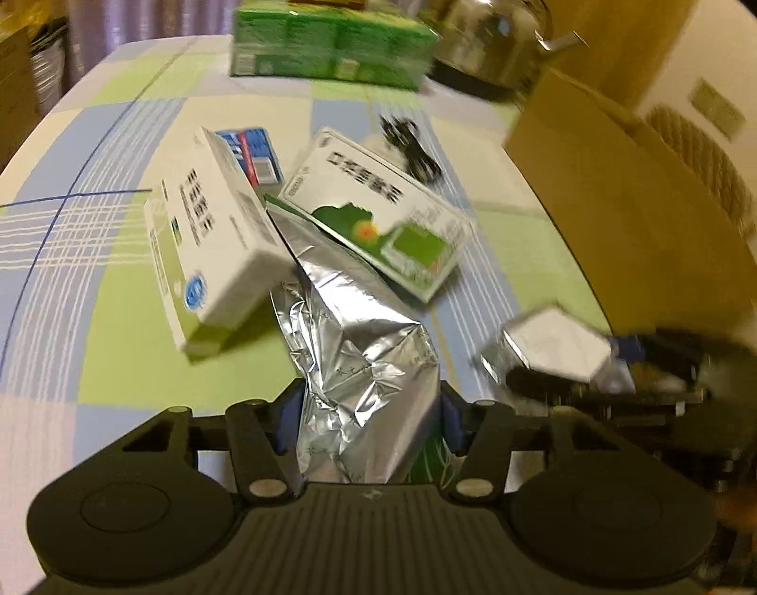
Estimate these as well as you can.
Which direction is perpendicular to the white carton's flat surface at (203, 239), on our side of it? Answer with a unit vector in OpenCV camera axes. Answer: [-0.43, -0.12, -0.90]
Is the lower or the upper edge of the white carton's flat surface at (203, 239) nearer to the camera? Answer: The lower edge
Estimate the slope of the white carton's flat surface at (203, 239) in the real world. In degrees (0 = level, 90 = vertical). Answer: 48 degrees
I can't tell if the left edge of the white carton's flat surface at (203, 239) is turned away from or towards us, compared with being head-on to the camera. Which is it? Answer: Away from us
